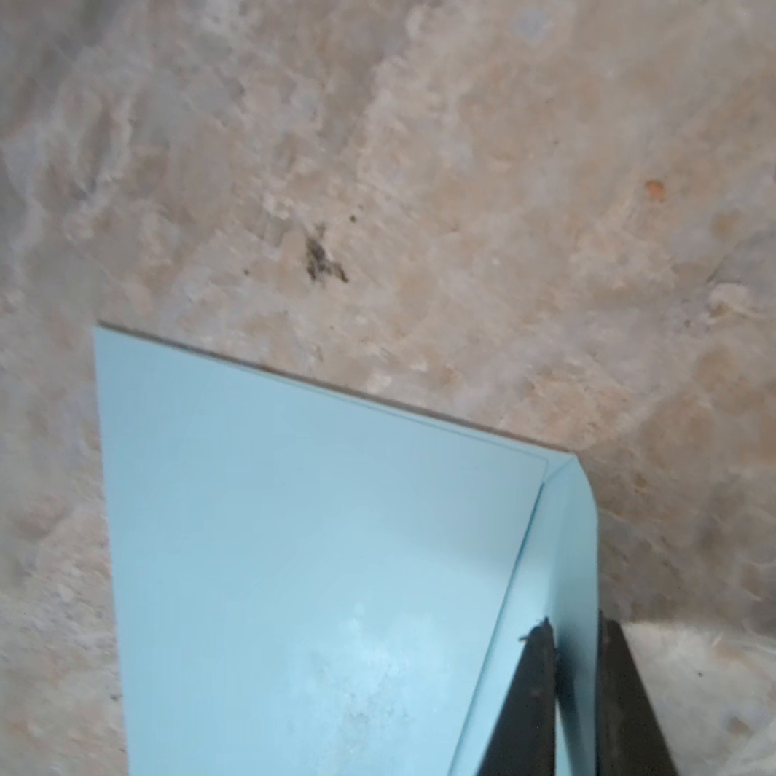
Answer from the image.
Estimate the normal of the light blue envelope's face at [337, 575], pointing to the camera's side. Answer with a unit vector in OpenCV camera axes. [-0.51, 0.27, -0.82]
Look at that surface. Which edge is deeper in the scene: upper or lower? Lower
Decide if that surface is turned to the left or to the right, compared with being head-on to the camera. Left
